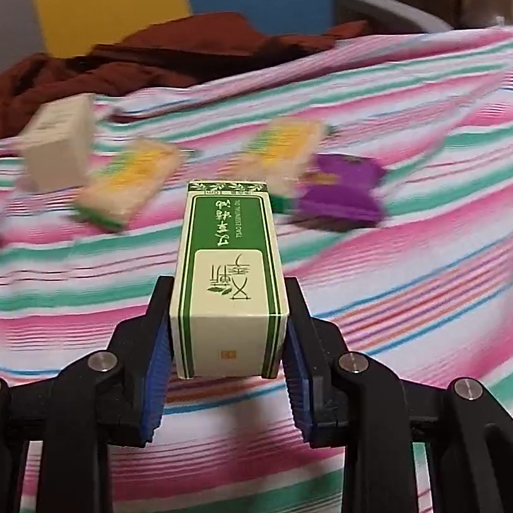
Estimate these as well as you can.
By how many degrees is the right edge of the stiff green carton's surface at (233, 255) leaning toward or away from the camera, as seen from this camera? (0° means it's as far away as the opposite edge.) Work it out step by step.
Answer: Normal (right, down, forward): (0.05, -0.76, -0.65)
Result: away by 2°
